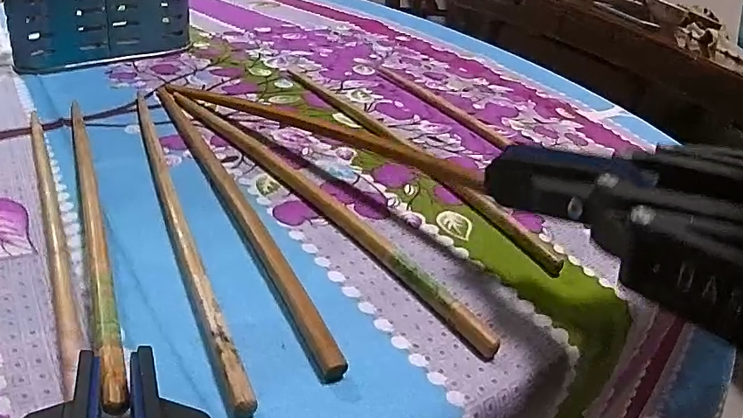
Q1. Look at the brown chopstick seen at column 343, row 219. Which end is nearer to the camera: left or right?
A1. right

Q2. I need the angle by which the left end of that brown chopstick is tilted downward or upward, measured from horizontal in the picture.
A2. 39° up

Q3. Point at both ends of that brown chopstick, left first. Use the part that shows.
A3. column 178, row 96 and column 496, row 352

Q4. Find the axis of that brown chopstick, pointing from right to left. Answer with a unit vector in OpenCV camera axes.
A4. (-0.67, -0.48, 0.57)

